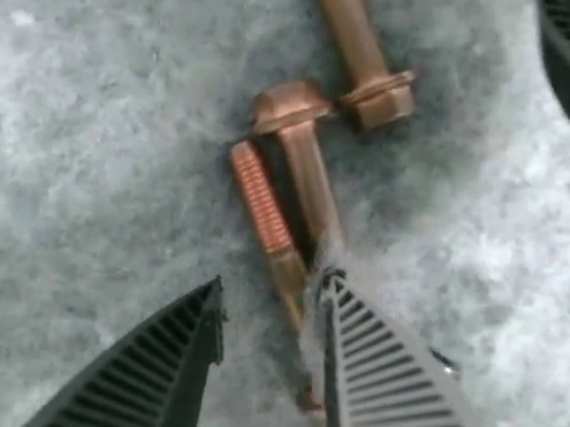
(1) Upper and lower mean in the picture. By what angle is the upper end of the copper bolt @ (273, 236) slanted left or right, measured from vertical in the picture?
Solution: 20° left
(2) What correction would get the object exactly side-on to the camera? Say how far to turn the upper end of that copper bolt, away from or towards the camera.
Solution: turn it 8° away from the camera
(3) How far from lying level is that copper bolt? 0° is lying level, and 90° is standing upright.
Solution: 0°
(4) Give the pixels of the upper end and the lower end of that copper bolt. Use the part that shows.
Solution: (239, 143) and (308, 331)
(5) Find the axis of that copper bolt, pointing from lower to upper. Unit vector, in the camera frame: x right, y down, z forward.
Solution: x=-0.34, y=-0.94, z=-0.10
